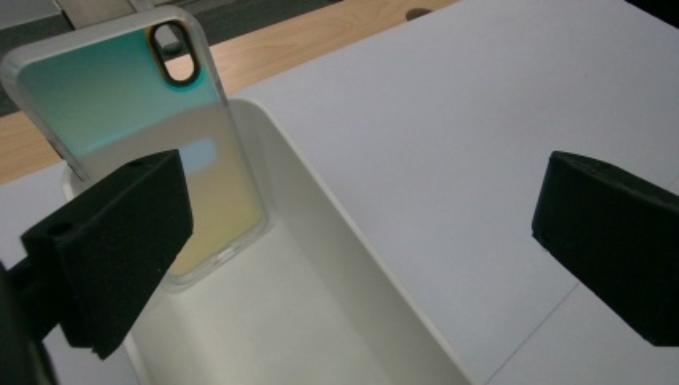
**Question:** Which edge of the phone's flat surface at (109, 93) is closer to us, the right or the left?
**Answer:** the left edge

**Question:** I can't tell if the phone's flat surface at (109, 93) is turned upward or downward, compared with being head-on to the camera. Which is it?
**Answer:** downward

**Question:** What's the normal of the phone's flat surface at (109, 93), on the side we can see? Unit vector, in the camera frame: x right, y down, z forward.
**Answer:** [0.68, 0.56, -0.47]

